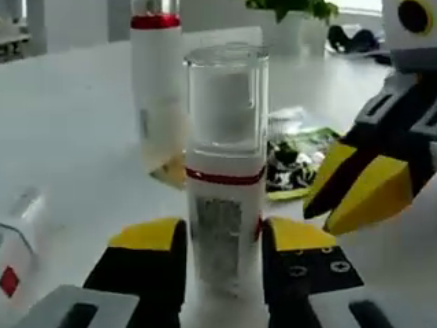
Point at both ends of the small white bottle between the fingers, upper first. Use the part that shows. x=228, y=44 and x=222, y=294
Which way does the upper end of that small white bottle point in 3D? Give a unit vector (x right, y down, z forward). (0.01, -0.90, -0.44)
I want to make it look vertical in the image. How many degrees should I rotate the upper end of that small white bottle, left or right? Turn it 1 degree left.
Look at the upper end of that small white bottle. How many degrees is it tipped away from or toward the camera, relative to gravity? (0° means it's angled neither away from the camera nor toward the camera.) 5 degrees away.
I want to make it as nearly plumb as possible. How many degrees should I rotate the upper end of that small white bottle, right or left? 0 degrees.
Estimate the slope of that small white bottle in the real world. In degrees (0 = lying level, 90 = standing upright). 85 degrees.
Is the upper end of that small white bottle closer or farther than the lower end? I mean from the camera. Closer.
